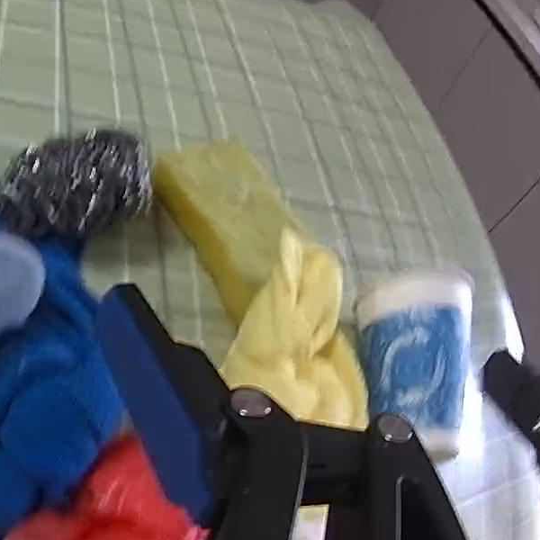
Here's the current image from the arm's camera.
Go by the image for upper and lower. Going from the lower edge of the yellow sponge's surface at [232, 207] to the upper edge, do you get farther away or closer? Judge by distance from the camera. farther away
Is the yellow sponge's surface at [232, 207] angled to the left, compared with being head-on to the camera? no
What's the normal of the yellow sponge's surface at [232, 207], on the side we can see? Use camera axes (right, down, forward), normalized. x=0.54, y=-0.49, z=-0.69
